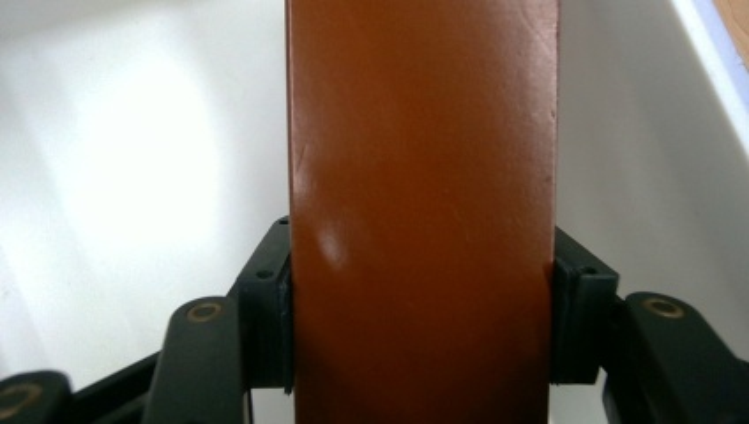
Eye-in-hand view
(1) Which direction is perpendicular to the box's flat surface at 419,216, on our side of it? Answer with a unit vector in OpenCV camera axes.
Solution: x=-0.01, y=0.09, z=-1.00
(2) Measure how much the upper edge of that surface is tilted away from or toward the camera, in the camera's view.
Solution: toward by 6 deg
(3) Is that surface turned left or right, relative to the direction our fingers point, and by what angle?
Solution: left by 1 deg
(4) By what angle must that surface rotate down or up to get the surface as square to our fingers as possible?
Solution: turn it down by 13 deg
